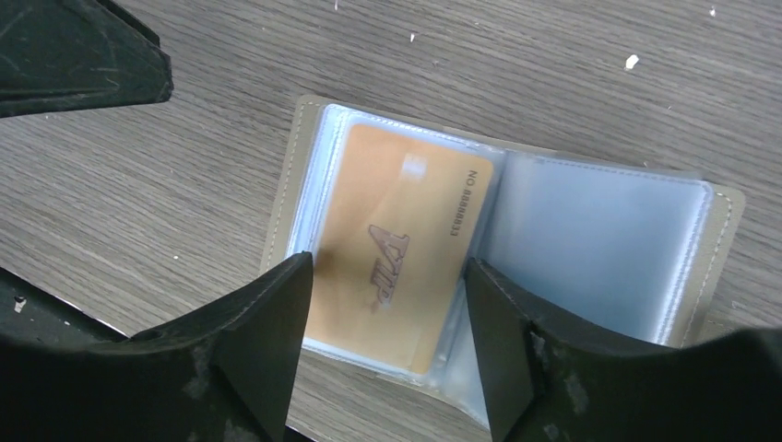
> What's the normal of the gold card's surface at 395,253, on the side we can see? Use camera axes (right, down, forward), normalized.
x=-0.16, y=0.08, z=-0.98
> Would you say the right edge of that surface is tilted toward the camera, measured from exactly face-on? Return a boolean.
True
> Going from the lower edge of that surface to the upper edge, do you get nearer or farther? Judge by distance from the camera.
Nearer
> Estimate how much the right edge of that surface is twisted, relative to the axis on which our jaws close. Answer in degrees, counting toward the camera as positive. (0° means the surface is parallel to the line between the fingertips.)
9
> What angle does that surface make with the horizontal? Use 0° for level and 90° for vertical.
3°
